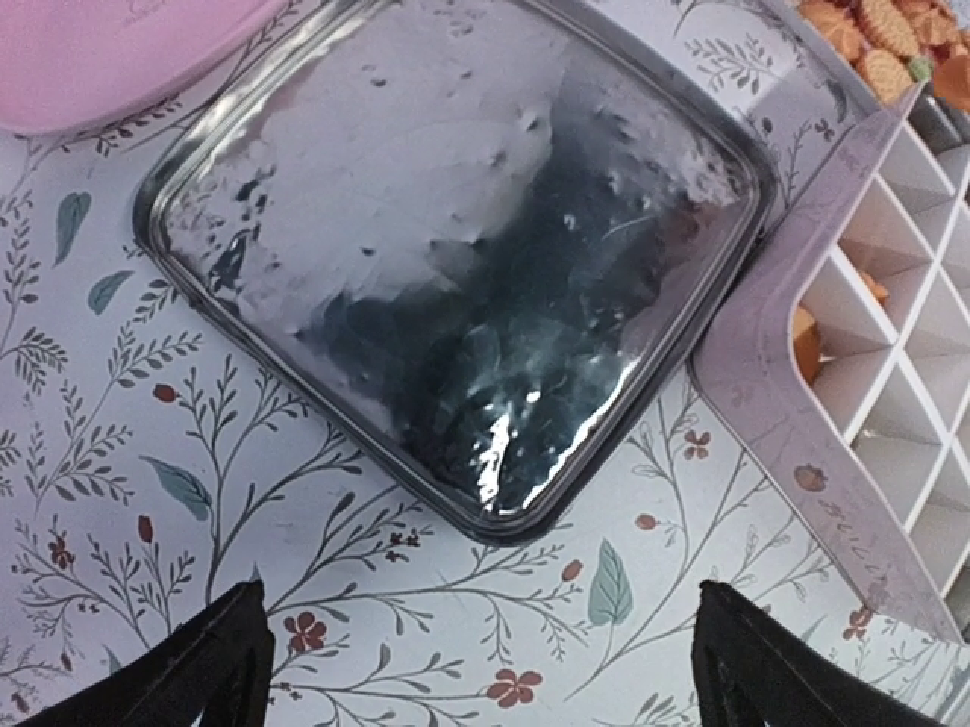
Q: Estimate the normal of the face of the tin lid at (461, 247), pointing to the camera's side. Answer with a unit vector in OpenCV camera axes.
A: (0.09, -0.08, -0.99)
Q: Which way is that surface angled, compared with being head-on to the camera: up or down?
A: Up
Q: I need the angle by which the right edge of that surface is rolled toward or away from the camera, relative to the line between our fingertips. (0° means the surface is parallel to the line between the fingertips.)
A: 5 degrees away
